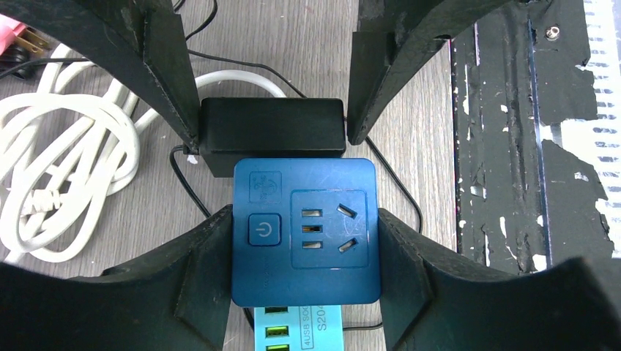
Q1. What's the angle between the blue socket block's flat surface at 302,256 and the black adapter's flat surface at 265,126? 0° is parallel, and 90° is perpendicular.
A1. 3°.

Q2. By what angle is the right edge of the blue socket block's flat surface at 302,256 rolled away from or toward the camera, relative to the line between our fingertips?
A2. 3° away.

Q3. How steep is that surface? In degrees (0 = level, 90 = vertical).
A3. 3°.

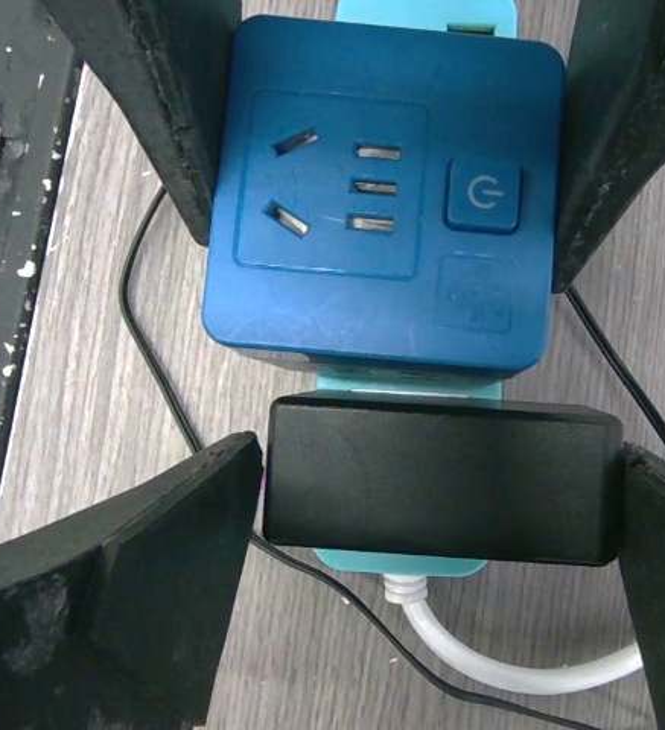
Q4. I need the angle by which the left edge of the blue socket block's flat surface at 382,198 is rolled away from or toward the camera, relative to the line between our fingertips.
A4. 2° toward.

